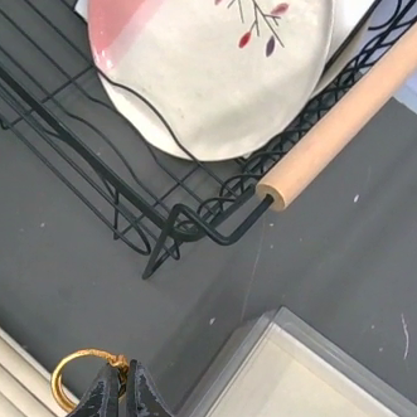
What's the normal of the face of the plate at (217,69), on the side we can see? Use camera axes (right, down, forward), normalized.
x=-0.45, y=0.35, z=-0.82
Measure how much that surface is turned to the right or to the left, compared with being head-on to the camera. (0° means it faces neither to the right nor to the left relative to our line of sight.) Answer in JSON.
{"direction": "left", "degrees": 26}
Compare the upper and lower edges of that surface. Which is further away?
Lower
